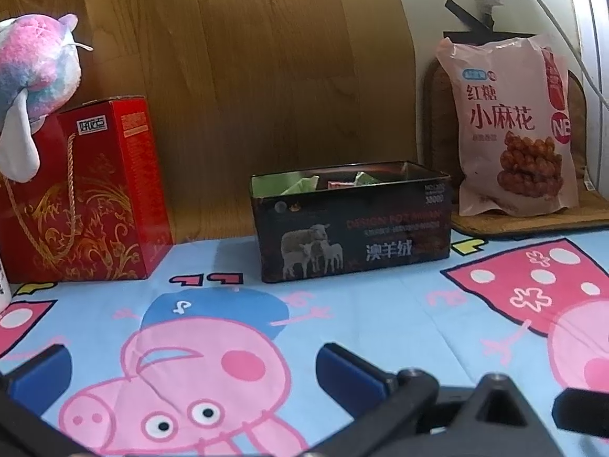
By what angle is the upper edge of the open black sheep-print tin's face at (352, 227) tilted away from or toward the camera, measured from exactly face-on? toward by 18 degrees
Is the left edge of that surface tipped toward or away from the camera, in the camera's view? toward
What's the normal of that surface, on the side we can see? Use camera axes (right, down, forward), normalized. (0.17, 0.29, -0.94)
